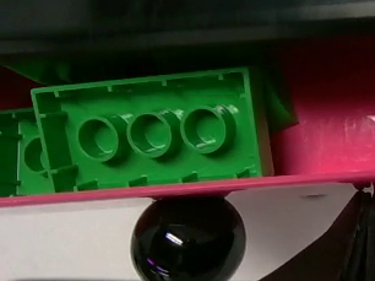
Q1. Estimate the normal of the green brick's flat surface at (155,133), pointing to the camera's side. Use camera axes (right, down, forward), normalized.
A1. [-0.42, 0.04, -0.91]

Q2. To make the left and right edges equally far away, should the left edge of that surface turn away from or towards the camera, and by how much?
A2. Turn it towards the camera by 28°.

